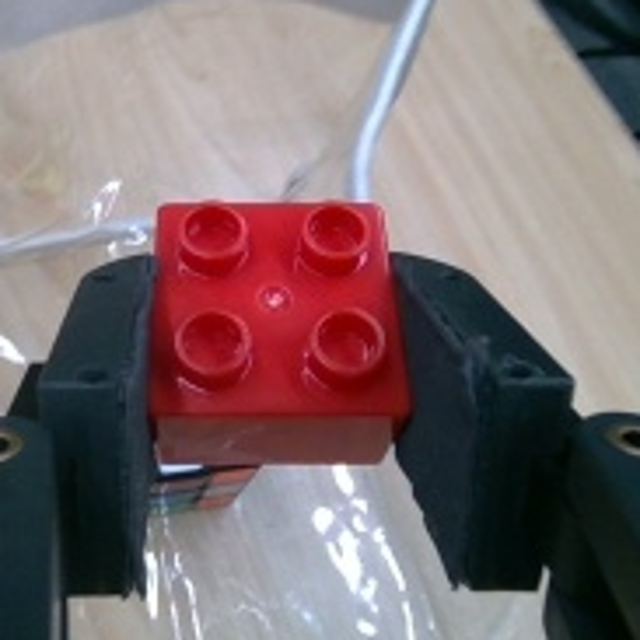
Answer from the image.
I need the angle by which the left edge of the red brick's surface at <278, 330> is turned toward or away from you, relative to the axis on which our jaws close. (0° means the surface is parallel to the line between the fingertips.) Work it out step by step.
Normal (right, down, forward): (0.12, -0.52, -0.85)
Line between the fingertips: (0.99, 0.00, 0.15)
Result: 1 degree away from me.
